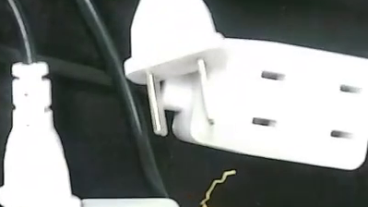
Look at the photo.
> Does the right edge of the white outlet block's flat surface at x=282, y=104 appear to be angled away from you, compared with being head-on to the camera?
Yes.
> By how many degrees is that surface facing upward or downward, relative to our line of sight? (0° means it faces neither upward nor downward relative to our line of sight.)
4 degrees downward.
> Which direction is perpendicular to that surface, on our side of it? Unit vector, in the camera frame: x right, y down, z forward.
[0.36, 0.04, -0.93]
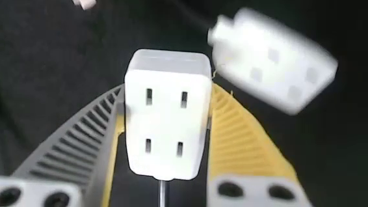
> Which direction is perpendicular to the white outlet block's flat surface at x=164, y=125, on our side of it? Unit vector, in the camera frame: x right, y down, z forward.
[-0.02, 0.56, -0.83]
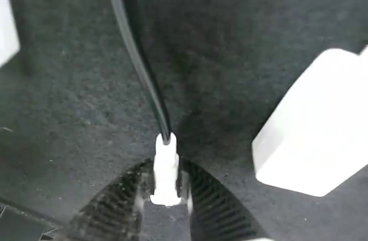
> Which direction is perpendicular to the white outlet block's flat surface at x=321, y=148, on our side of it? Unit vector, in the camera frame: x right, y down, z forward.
[-0.13, 0.68, -0.72]
